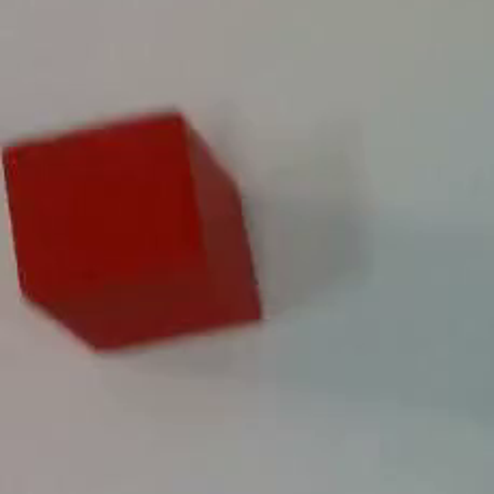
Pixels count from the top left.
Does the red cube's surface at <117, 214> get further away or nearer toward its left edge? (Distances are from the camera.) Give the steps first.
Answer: Normal (right, down, forward): x=-0.27, y=-0.42, z=-0.87
Result: further away
